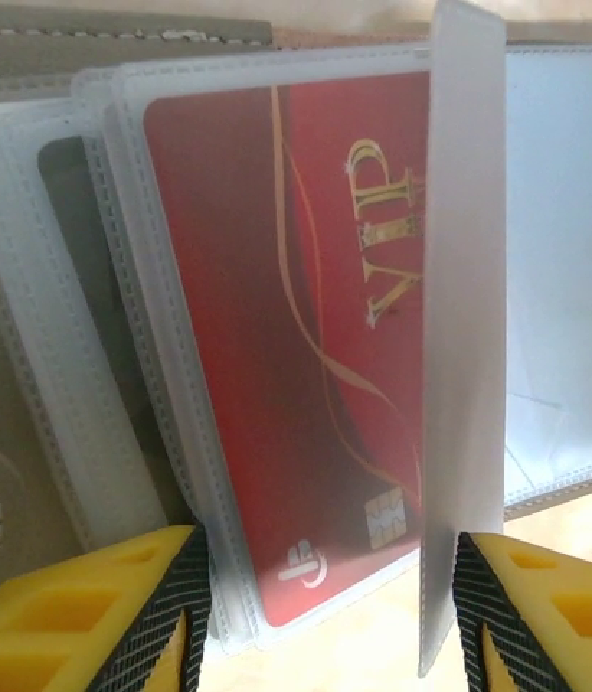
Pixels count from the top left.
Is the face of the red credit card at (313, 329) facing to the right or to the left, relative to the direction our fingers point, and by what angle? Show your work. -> Normal (right, down, forward): x=0.48, y=0.25, z=-0.84
Fingers: x=0.06, y=-0.43, z=0.90
Result: Right by 33 deg
